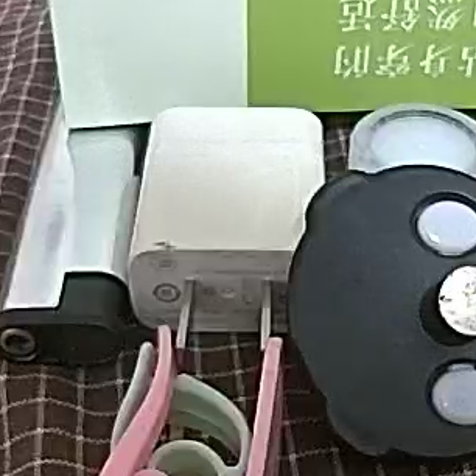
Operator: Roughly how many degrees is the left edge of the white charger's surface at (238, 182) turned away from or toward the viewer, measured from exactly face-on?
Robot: 3° away
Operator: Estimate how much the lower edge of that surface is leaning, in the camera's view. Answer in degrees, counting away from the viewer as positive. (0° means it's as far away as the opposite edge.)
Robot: -51
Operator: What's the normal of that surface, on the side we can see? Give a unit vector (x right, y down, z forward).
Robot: (-0.04, -0.74, -0.68)
